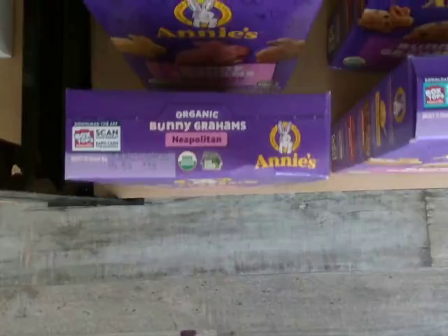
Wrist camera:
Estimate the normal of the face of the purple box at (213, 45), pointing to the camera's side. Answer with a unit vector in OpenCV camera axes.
x=-0.01, y=0.99, z=-0.11
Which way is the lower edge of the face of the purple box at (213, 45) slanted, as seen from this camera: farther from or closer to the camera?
Farther from the camera.
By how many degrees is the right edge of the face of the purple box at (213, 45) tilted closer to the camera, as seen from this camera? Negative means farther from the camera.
3
